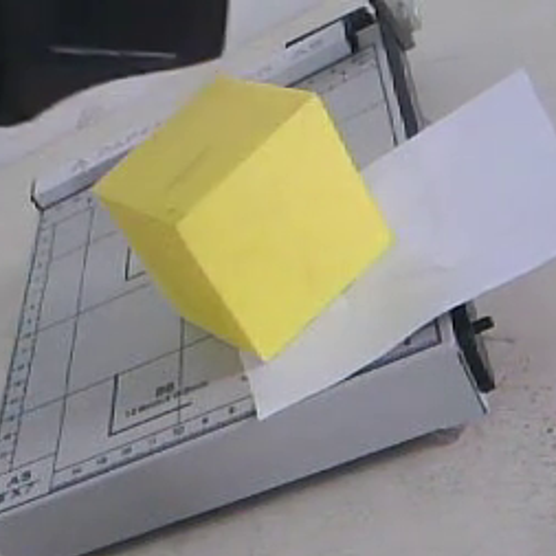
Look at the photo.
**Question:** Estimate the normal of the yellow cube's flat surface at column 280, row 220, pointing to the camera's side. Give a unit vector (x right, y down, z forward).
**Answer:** (0.54, 0.19, -0.82)

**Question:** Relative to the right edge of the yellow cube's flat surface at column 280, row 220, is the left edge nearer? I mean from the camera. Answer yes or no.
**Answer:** Yes

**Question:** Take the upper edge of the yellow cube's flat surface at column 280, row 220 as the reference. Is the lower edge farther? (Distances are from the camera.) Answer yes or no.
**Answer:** Yes

